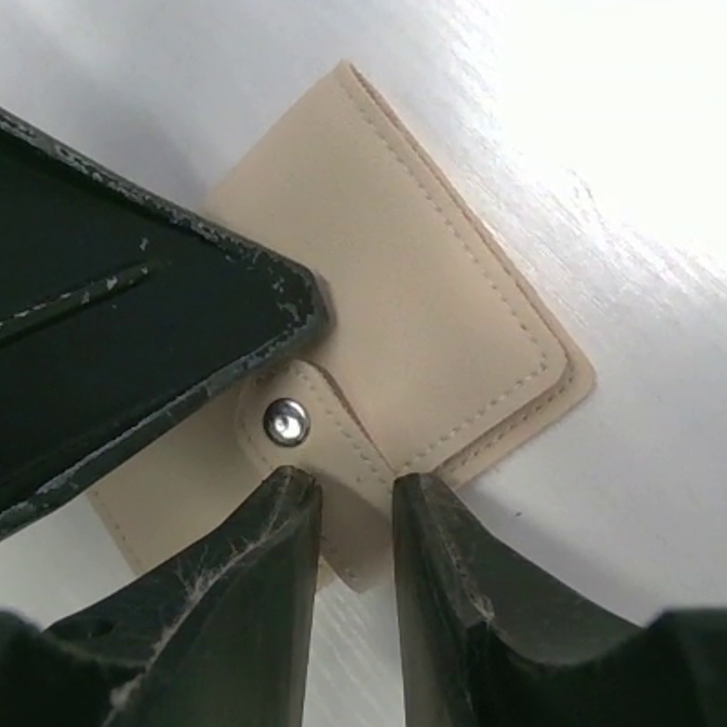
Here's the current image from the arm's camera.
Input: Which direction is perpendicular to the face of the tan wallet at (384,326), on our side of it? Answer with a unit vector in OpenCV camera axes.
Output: [-0.32, -0.01, -0.95]
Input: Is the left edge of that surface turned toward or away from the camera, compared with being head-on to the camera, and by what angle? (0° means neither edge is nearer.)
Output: Away by 17 deg.
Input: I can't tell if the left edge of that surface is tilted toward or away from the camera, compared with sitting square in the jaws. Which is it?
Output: Away.
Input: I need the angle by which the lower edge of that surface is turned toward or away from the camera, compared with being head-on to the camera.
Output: Toward by 3 deg.
